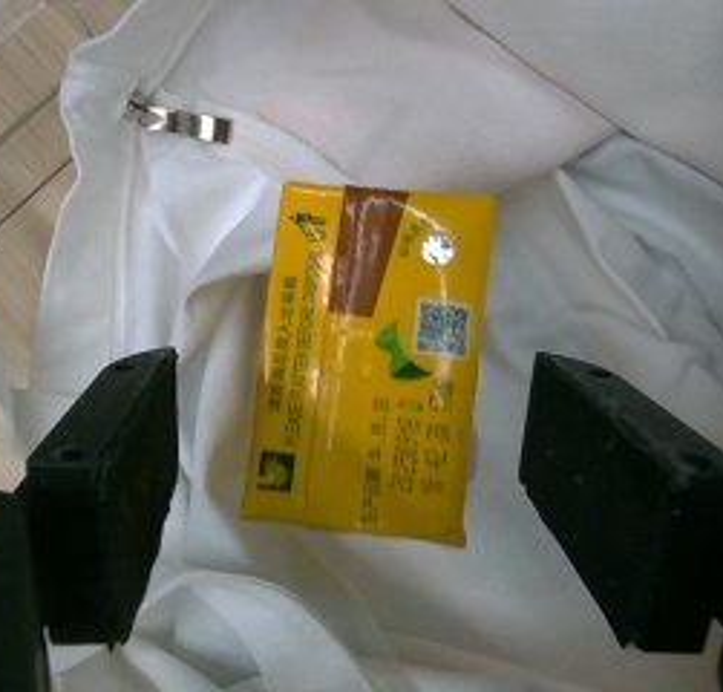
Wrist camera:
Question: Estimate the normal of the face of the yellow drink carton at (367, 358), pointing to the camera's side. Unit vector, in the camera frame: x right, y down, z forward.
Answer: (0.03, -0.11, -0.99)

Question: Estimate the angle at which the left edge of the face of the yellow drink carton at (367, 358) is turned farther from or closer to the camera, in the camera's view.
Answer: Closer to the camera by 2 deg.

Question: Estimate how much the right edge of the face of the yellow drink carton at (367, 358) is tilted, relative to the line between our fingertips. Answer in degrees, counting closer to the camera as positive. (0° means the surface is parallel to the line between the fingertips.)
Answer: 5

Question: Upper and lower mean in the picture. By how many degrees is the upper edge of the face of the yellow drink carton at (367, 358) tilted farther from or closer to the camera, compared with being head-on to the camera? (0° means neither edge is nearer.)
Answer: Farther from the camera by 5 deg.

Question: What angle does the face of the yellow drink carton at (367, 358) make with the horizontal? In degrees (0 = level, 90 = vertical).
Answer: 1 deg.

